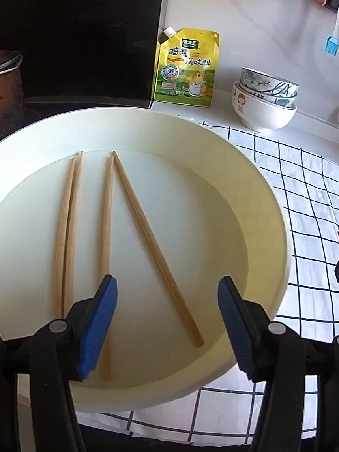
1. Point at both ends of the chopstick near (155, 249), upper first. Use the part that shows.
(113, 151) and (200, 346)
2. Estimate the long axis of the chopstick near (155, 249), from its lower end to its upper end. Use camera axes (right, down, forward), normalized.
[-0.39, -0.76, 0.51]
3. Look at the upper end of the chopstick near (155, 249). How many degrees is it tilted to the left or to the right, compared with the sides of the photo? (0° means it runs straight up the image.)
to the left by 24 deg
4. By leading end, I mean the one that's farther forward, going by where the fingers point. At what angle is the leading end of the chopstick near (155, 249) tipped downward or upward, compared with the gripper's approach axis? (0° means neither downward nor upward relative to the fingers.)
upward by 39 deg
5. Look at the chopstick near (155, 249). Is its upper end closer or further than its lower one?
further
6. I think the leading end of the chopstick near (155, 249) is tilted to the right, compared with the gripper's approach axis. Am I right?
no
